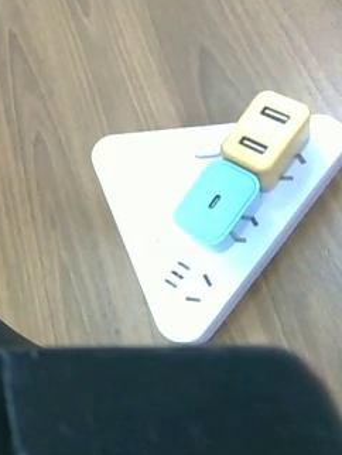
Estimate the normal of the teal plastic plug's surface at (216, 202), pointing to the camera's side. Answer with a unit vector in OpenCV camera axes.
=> [-0.16, -0.13, -0.98]
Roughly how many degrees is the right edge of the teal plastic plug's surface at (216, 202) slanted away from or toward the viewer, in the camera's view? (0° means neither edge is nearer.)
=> toward by 6 degrees
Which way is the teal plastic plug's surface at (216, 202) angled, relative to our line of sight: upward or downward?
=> up
